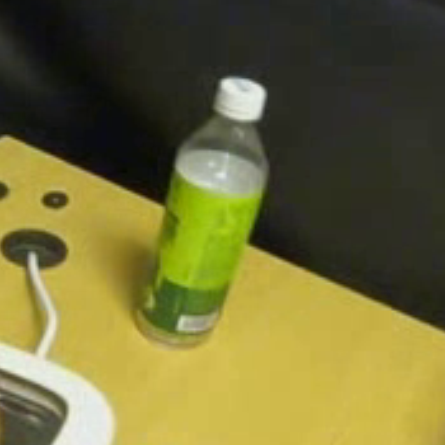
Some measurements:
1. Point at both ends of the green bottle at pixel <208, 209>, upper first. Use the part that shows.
<240, 77> and <170, 340>
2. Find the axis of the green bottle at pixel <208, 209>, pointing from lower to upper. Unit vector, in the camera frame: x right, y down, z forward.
x=0.22, y=-0.90, z=-0.37
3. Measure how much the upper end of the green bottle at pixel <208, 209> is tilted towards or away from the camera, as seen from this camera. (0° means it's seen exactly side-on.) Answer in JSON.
{"direction": "towards", "degrees": 22}
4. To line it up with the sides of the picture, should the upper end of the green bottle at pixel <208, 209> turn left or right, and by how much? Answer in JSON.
{"turn": "left", "degrees": 15}
